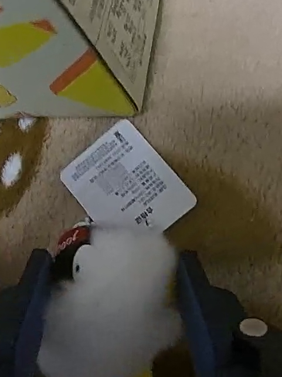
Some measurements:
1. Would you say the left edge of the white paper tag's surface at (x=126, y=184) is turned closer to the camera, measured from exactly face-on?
No.
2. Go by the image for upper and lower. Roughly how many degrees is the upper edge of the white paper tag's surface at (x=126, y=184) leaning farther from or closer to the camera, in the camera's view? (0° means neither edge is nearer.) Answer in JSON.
{"direction": "farther", "degrees": 15}
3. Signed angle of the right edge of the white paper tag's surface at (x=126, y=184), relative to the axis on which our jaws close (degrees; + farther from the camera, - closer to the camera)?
-19
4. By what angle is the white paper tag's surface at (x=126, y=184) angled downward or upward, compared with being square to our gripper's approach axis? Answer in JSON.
{"direction": "up", "degrees": 32}
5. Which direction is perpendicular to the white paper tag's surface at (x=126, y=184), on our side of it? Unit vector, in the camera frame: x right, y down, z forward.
(-0.26, -0.23, -0.94)
